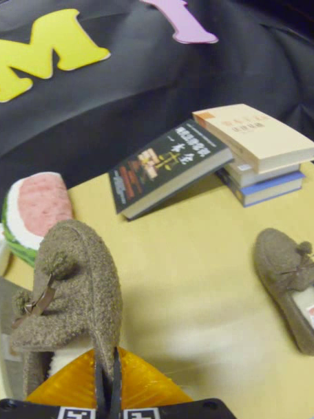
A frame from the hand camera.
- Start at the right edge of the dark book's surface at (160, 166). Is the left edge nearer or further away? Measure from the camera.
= Further away
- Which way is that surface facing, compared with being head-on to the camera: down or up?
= Up
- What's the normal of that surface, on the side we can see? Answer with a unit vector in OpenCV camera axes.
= x=-0.54, y=-0.46, z=-0.71
